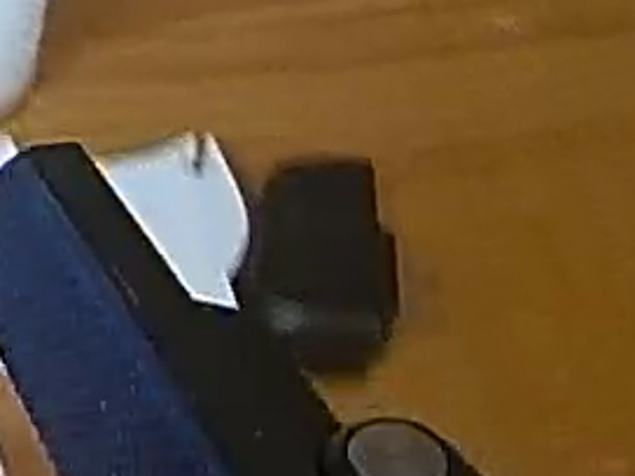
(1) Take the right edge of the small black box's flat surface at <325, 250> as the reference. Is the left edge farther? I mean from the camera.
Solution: nope
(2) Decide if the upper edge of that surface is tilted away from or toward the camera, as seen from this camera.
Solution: away from the camera
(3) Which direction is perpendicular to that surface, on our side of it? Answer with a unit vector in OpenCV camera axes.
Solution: (0.12, -0.71, -0.70)
